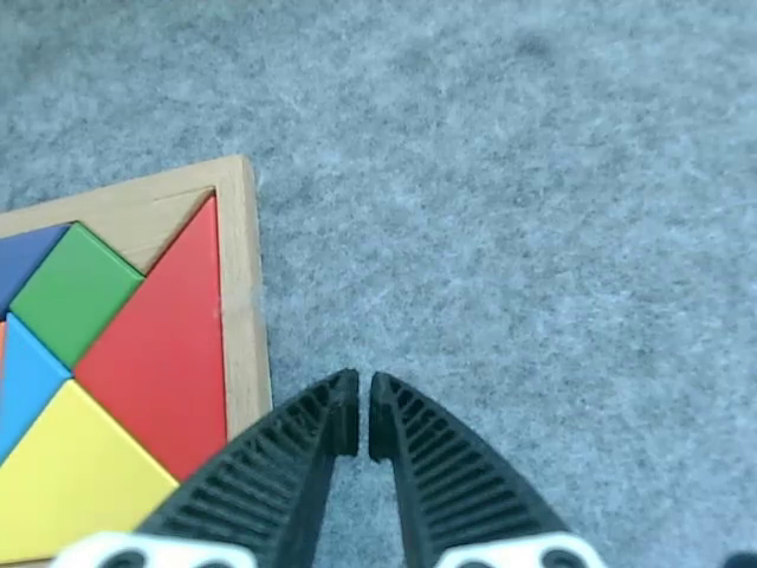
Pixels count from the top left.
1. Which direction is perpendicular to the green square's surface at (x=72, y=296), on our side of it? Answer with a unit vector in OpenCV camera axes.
[-0.22, -0.25, -0.94]
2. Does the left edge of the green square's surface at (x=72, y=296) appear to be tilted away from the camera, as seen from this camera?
yep
